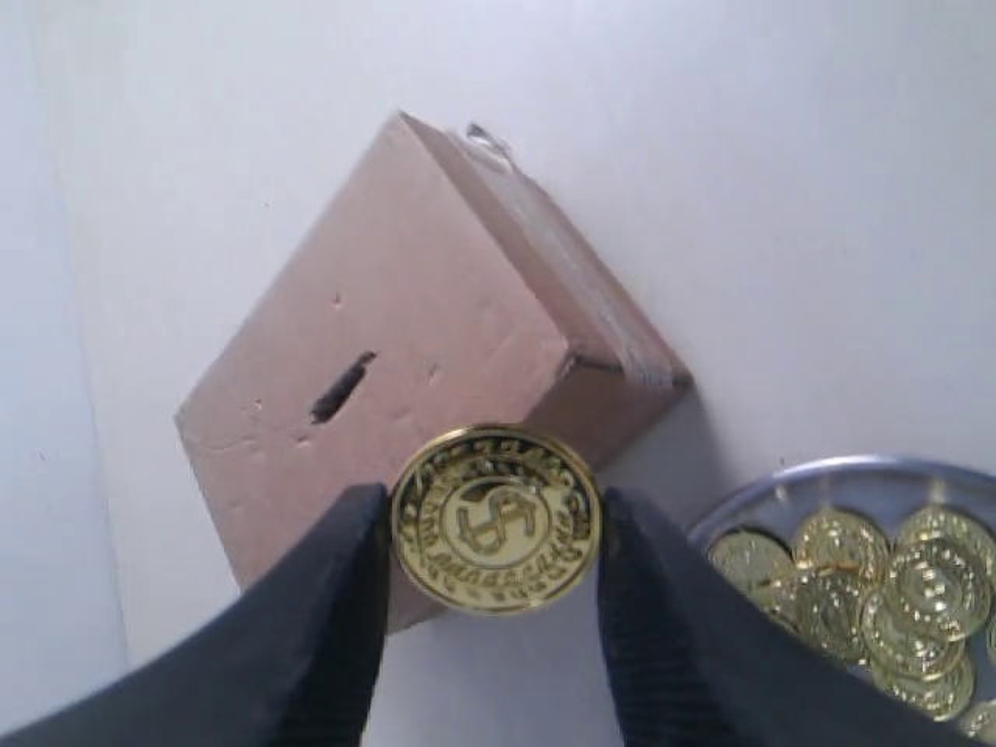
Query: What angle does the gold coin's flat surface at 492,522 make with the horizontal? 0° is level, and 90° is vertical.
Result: 37 degrees
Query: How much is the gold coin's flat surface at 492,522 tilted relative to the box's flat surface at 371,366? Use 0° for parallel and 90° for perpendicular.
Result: 37 degrees
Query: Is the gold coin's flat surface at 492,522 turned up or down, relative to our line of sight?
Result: down
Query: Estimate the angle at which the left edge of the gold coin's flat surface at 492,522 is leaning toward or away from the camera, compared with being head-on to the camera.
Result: 5 degrees away
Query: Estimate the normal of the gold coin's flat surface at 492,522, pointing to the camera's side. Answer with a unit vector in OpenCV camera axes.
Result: (-0.07, 0.27, -0.96)
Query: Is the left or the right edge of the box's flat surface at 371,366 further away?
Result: left
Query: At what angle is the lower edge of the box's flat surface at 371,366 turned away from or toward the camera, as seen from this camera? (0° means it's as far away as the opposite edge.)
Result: 5 degrees toward
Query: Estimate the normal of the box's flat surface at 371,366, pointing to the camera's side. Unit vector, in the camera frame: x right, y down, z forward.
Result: (-0.59, -0.05, -0.80)
